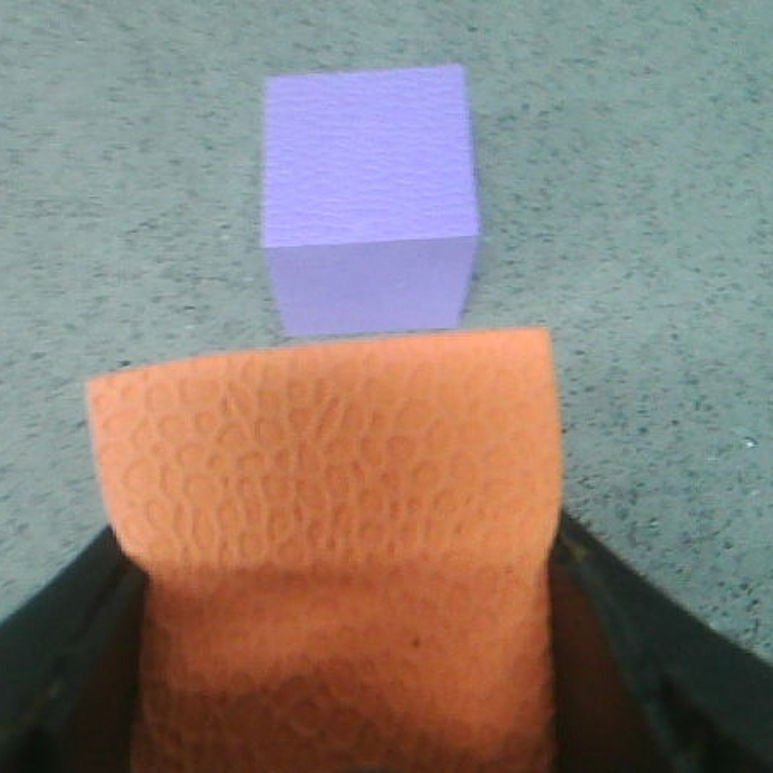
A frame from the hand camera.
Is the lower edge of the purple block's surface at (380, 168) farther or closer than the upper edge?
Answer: closer
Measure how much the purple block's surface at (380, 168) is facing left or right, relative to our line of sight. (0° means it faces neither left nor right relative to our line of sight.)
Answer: 1° left
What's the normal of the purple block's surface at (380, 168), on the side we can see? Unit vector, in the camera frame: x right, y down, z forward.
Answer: (0.00, -0.38, -0.93)
